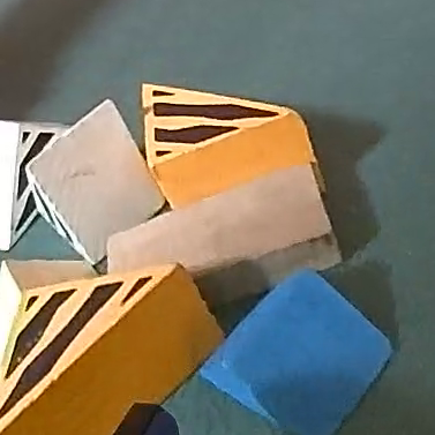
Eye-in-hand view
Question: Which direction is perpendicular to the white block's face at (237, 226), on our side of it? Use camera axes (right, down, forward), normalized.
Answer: x=-0.36, y=-0.63, z=-0.69

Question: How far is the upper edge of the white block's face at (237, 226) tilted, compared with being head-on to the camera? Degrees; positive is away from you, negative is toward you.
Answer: 41

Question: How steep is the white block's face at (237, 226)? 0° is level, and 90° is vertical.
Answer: 3°

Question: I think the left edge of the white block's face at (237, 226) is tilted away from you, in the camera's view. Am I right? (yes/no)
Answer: Yes

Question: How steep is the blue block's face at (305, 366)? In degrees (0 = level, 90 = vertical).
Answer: 44°

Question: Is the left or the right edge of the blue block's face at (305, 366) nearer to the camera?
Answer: Left

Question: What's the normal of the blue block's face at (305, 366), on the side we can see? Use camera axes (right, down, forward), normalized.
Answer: x=0.17, y=-0.25, z=-0.95

